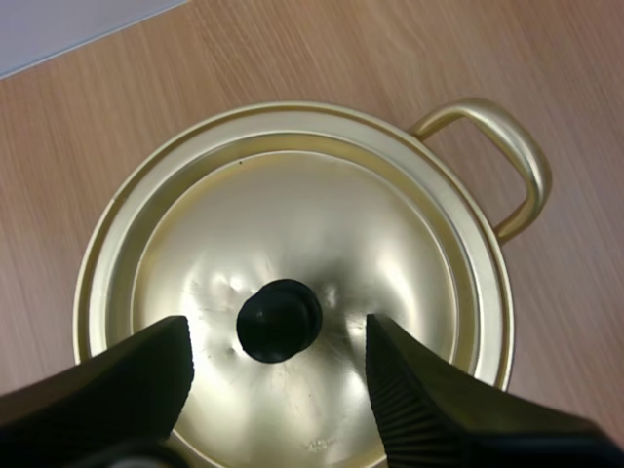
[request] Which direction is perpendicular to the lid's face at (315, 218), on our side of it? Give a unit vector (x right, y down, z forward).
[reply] (-0.12, -0.16, -0.98)
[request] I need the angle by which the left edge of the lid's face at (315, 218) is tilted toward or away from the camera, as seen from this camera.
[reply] away by 7°
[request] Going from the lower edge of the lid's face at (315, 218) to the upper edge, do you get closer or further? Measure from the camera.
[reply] further
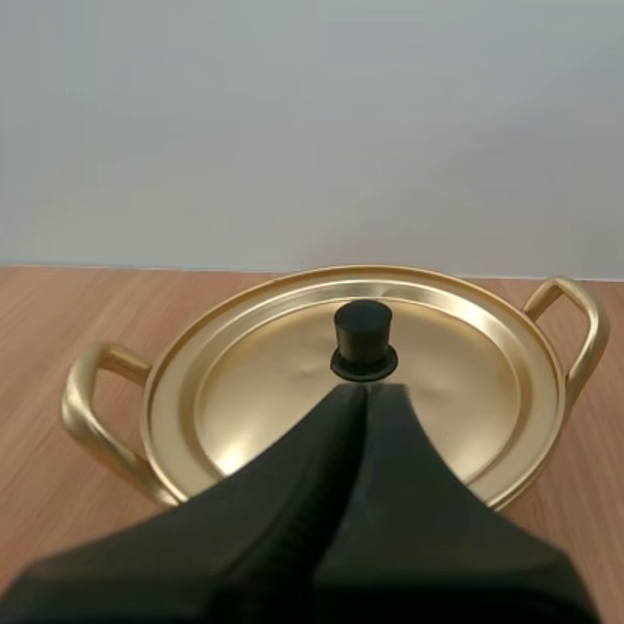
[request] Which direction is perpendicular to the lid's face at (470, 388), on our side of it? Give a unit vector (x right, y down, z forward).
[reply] (-0.05, -0.86, -0.51)
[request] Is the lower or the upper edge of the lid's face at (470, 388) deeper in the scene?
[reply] upper
